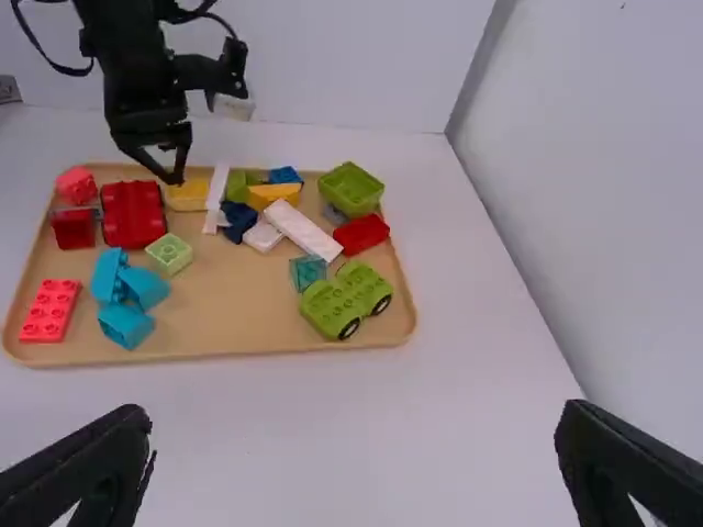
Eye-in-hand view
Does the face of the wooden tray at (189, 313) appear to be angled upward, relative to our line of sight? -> Yes
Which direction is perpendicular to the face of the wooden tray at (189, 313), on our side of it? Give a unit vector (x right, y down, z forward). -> x=0.20, y=-0.65, z=-0.73
